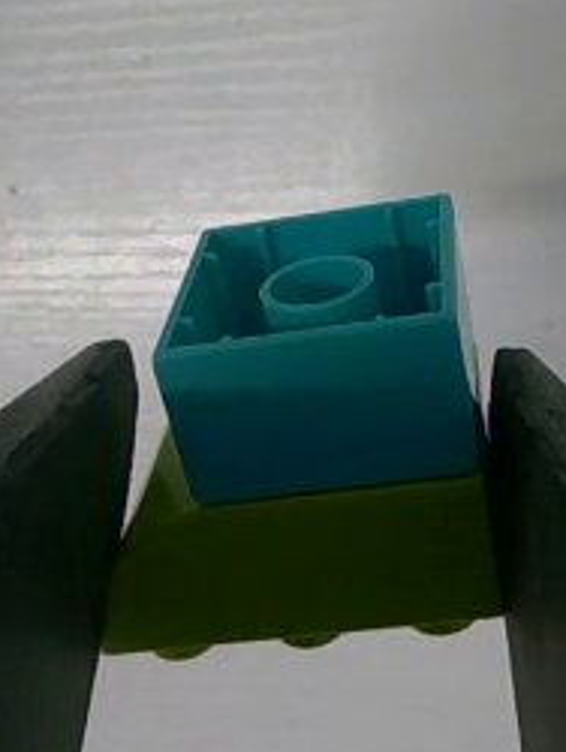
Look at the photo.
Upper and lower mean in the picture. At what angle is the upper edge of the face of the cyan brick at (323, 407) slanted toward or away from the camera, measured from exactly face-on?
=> 33 degrees toward
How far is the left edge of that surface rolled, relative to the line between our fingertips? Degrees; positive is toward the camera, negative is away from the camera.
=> 1
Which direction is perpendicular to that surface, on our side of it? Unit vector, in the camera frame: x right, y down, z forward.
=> x=-0.05, y=0.52, z=-0.86
